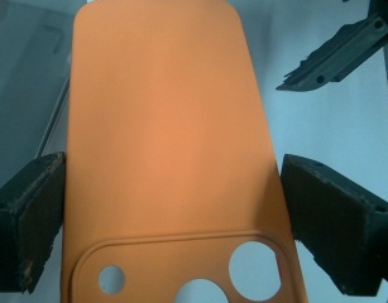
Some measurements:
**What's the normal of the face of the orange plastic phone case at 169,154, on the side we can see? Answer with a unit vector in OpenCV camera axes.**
(0.18, -0.36, -0.91)

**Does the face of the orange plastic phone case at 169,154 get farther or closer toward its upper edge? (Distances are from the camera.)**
farther

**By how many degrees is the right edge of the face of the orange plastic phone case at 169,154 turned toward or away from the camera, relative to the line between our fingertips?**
away by 2°

